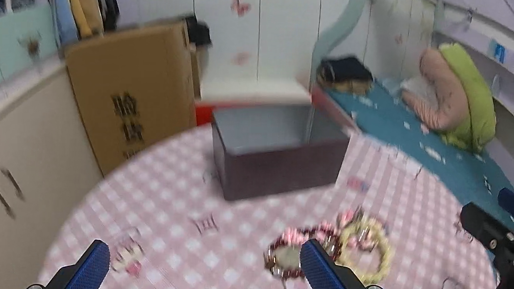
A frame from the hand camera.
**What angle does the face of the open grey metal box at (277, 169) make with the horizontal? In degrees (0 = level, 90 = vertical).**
90°.

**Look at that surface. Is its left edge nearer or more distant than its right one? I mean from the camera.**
Nearer.

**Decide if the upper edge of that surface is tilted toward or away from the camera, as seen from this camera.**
Toward.

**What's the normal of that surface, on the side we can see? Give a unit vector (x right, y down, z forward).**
[0.29, 0.55, -0.78]

